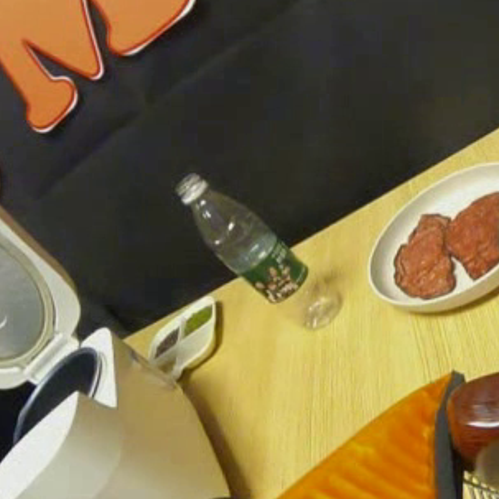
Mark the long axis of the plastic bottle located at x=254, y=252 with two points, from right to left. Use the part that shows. x=331, y=320 and x=183, y=179
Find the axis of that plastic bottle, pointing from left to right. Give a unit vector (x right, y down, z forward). (0.67, 0.70, 0.25)
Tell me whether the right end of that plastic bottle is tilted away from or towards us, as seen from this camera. away
